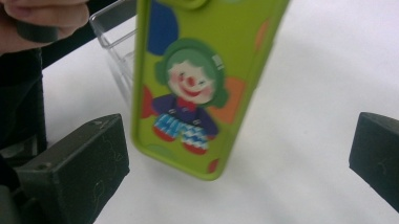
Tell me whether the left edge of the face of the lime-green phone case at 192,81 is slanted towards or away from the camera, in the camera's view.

away

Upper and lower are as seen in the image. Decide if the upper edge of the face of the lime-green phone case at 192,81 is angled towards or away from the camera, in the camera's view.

towards

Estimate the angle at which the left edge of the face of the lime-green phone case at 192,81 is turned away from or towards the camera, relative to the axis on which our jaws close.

away by 21 degrees

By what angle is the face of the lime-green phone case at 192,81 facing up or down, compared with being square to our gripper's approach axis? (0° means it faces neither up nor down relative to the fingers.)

down by 11 degrees

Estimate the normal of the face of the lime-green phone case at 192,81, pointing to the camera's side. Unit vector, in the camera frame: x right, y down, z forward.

(-0.43, 0.41, -0.80)

